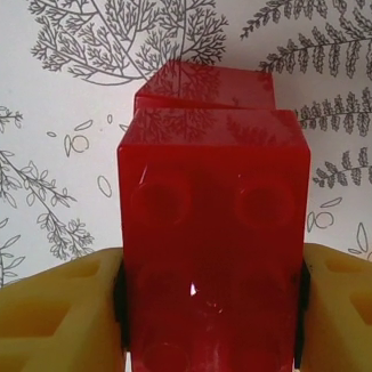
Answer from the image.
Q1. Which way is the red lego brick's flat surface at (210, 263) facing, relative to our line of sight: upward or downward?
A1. Downward.

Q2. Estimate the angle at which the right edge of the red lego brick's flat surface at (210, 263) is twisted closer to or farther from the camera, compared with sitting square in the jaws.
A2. Closer to the camera by 1°.

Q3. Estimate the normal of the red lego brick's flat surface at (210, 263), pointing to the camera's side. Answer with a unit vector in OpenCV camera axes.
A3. (-0.05, 0.37, -0.93)

